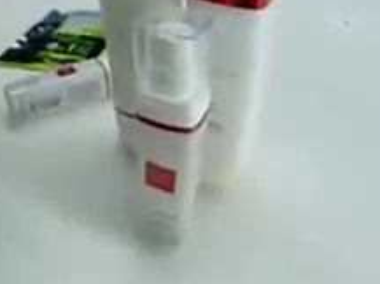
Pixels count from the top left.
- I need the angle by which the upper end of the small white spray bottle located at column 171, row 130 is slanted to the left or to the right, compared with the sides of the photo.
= 2 degrees to the right
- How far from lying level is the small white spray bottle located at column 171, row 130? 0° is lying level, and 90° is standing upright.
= 86 degrees
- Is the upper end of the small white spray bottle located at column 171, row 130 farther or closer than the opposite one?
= closer
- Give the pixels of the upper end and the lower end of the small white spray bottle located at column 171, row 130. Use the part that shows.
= column 172, row 19 and column 163, row 241
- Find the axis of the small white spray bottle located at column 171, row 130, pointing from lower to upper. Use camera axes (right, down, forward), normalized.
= x=0.08, y=-0.80, z=-0.60
